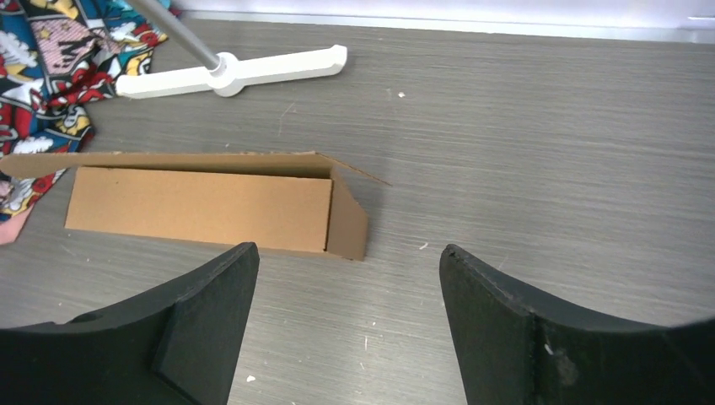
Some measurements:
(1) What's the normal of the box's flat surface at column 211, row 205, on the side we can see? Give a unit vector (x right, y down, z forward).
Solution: x=-0.17, y=-0.17, z=-0.97
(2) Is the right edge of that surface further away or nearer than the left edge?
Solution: nearer
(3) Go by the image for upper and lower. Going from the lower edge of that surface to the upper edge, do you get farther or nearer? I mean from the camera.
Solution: farther
